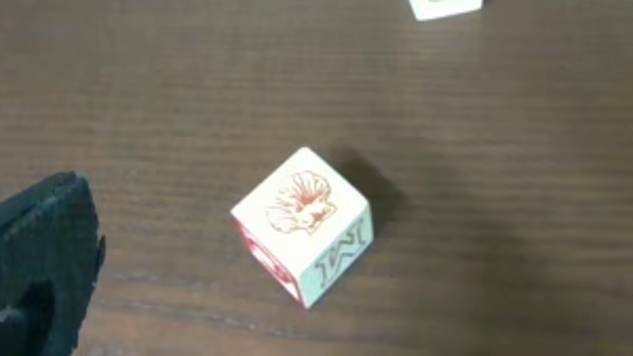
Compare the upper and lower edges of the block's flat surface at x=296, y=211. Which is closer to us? The lower edge.
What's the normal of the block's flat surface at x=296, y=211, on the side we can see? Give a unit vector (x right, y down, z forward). [-0.10, -0.44, -0.89]
